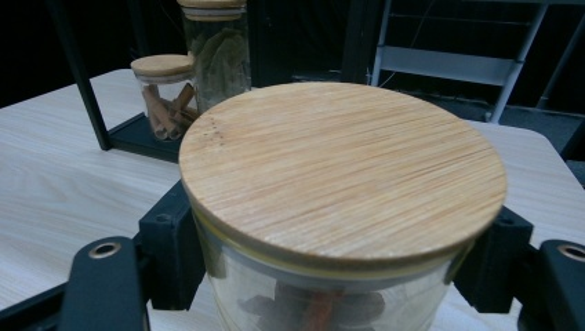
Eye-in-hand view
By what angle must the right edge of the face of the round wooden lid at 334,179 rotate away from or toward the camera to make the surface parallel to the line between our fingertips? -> Turn it 1 degree toward the camera
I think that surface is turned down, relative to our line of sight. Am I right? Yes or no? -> No
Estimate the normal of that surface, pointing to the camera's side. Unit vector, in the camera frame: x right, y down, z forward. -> [0.03, -0.79, -0.61]
